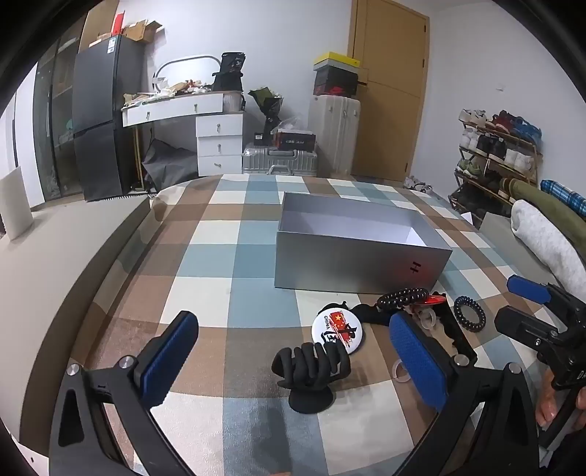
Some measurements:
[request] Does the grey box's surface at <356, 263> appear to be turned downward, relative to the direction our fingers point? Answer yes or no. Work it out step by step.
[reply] Normal (right, down, forward): x=-0.02, y=0.52, z=-0.86
Fingers: x=-0.01, y=-0.21, z=0.98
Result: Yes
